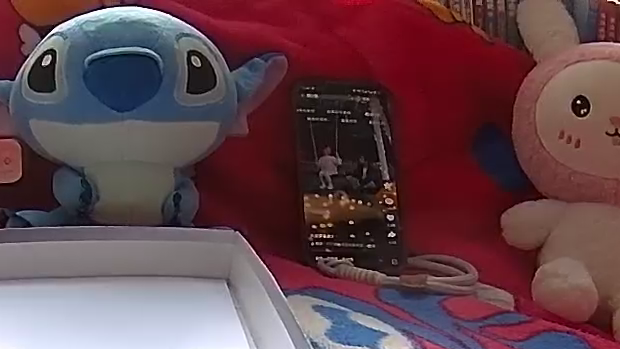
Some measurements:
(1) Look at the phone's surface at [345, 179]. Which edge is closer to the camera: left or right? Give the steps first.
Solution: Normal (right, down, forward): (0.13, -0.37, -0.92)
Result: The left edge.
